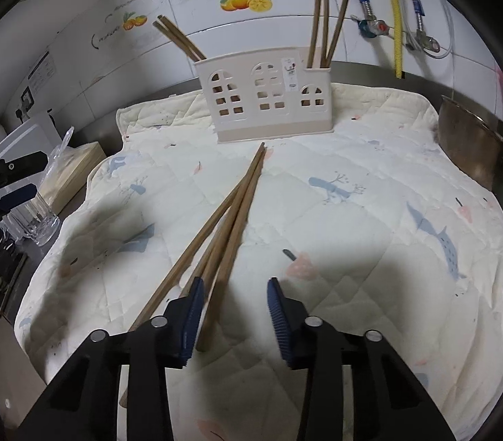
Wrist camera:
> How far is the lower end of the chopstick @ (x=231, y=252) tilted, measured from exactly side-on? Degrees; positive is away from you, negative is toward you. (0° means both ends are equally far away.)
-41
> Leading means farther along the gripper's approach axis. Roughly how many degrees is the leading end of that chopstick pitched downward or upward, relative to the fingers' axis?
37 degrees upward
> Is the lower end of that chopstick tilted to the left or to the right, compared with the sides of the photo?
to the left
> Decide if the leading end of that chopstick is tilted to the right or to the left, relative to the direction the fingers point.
to the right
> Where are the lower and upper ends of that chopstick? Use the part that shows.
(x=199, y=350) and (x=262, y=153)
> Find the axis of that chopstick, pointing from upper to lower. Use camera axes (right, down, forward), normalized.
x=-0.20, y=0.73, z=-0.66
